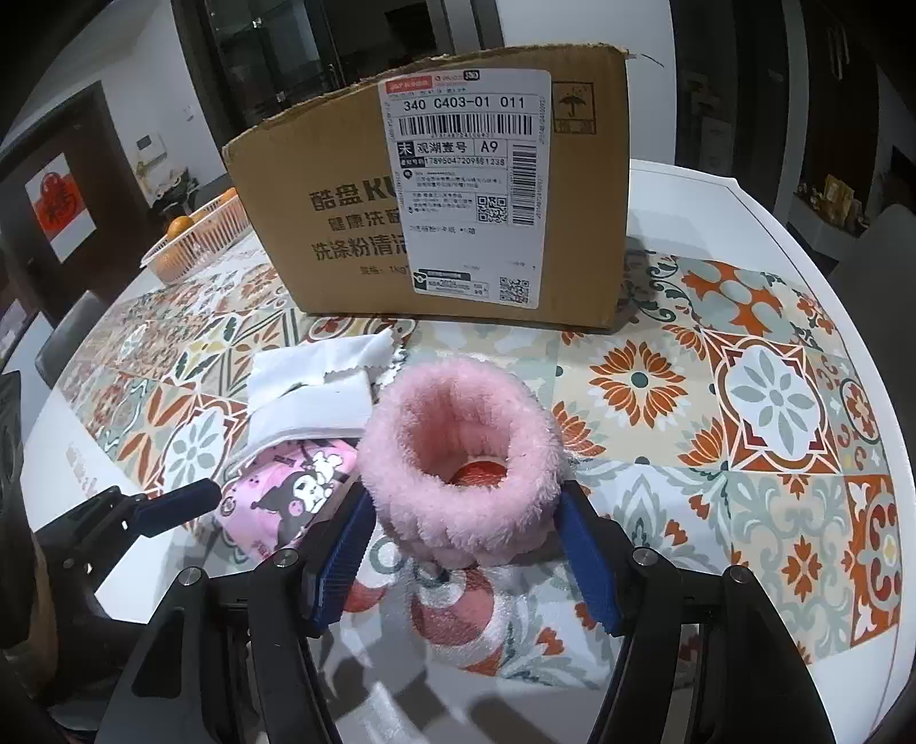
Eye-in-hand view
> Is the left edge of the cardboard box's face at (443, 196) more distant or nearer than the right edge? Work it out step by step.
Normal (right, down, forward): x=-0.29, y=0.75, z=-0.59
Result: More distant
